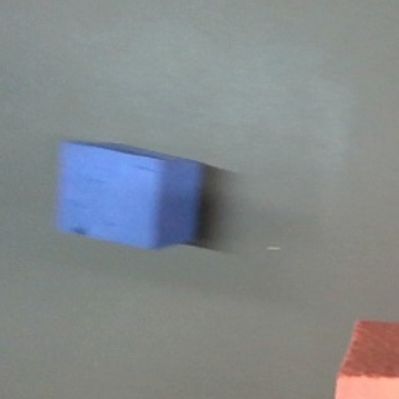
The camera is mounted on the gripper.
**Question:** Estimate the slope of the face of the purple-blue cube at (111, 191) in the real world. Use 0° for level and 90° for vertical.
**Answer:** 1 deg

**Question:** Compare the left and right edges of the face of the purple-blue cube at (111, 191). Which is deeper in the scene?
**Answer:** Left

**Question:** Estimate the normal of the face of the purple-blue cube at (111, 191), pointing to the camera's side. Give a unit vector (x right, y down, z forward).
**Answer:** (-0.42, 0.08, -0.90)

